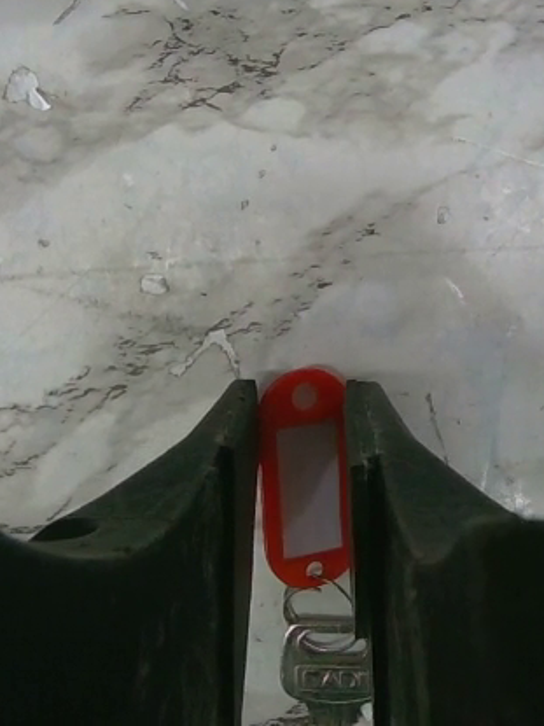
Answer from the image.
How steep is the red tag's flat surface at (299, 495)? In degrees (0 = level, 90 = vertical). 1 degree
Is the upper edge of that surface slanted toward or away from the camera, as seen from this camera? Toward
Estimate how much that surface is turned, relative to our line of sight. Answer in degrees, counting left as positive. 8
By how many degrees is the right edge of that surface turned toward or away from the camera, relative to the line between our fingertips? Toward by 6 degrees
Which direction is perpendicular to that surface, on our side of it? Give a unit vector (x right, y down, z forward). [-0.17, 0.15, -0.97]
